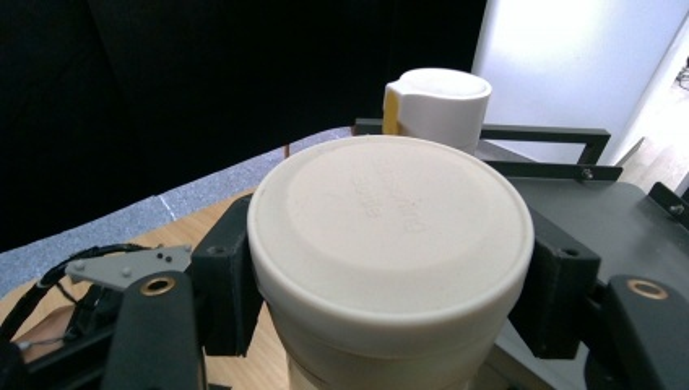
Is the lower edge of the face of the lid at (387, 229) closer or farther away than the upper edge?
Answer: closer
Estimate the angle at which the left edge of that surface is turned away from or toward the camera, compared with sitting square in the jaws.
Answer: 0°
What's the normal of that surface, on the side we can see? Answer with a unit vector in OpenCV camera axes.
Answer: x=0.00, y=-0.76, z=-0.65
